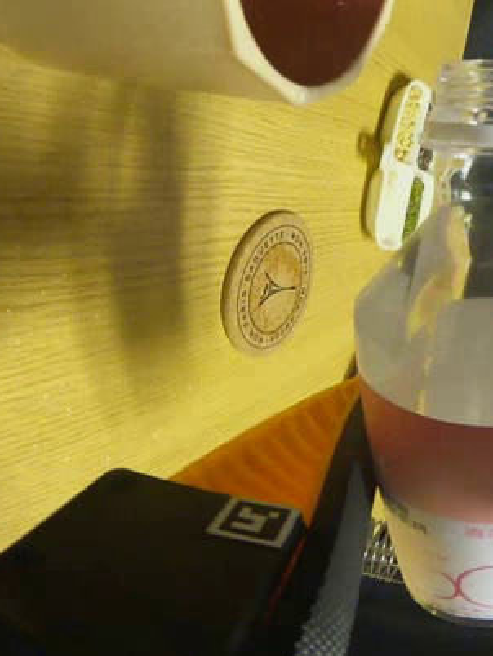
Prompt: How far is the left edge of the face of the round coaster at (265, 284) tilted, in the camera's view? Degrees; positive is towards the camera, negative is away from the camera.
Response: 54

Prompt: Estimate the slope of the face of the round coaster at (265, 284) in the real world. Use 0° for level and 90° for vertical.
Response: 2 degrees.

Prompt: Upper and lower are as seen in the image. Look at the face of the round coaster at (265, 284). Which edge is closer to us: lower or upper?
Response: The upper edge.

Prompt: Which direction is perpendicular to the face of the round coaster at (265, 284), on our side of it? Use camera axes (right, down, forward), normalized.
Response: (0.78, 0.22, -0.58)

